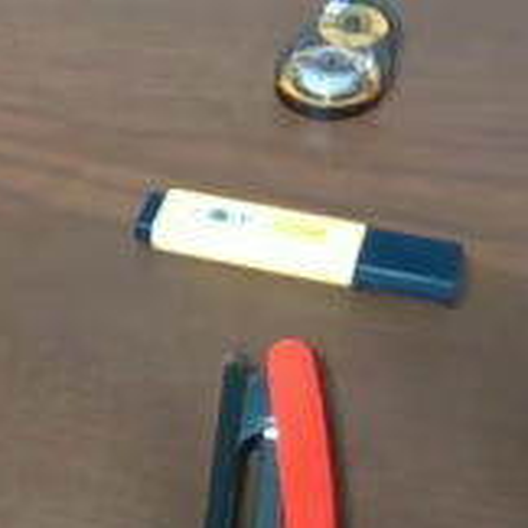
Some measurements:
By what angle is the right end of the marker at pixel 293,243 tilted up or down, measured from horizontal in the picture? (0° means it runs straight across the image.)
10° down
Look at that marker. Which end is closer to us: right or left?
the right end
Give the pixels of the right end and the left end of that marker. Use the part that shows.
462,273 and 137,216
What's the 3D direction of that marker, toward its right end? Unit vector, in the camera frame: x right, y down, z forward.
(0.97, 0.19, -0.18)
